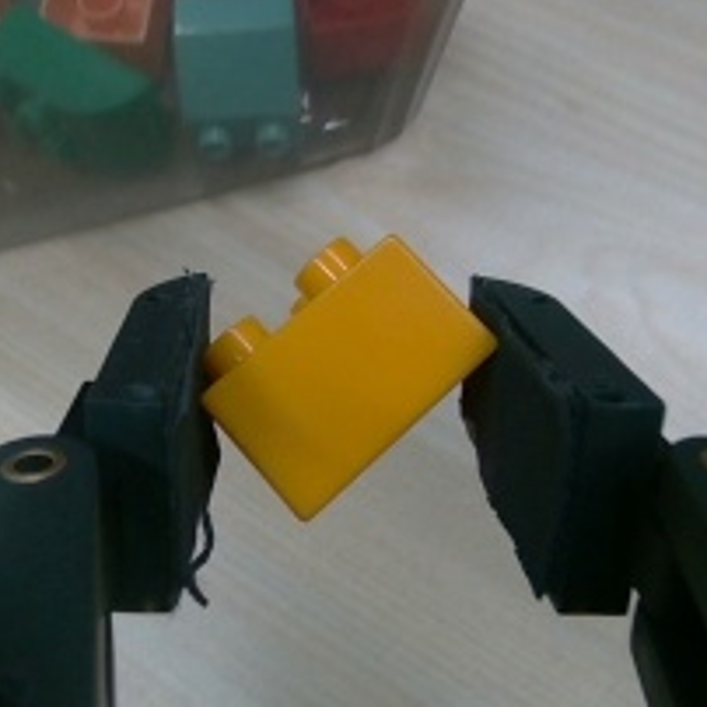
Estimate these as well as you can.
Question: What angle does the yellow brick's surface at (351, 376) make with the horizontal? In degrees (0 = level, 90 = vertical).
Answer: 13 deg

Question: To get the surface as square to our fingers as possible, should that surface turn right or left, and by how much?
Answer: turn it left by 2 deg

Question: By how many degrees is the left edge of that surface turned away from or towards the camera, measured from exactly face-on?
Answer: towards the camera by 7 deg

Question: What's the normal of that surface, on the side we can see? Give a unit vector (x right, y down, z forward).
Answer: [0.13, -0.08, -0.99]

